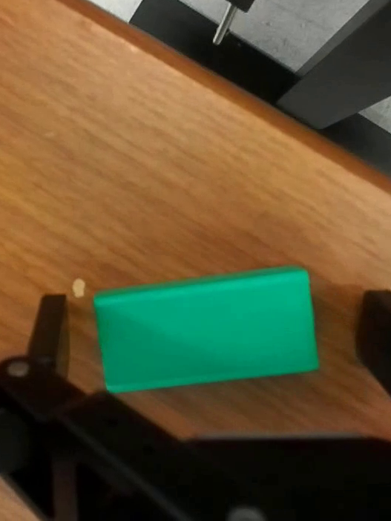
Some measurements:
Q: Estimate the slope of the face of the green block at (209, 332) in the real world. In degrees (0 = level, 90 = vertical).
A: 1 degree.
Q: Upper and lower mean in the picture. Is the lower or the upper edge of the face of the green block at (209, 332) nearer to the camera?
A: Upper.
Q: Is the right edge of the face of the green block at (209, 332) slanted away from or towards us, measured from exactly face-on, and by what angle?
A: Away by 3 degrees.
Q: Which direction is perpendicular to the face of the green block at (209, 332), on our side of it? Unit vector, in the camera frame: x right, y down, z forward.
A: x=0.03, y=0.12, z=-0.99
